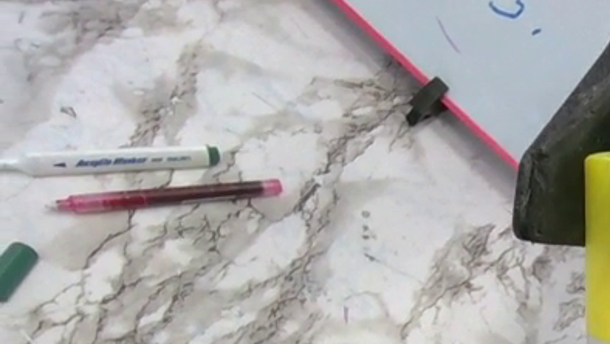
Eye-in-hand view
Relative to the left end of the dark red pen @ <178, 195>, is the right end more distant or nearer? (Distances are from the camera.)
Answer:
More distant.
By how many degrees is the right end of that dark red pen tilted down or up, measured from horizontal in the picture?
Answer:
5° up.
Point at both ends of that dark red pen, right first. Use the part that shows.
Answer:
<282, 186> and <55, 206>
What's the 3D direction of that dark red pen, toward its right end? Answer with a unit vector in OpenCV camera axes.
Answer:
x=0.91, y=-0.14, z=0.38
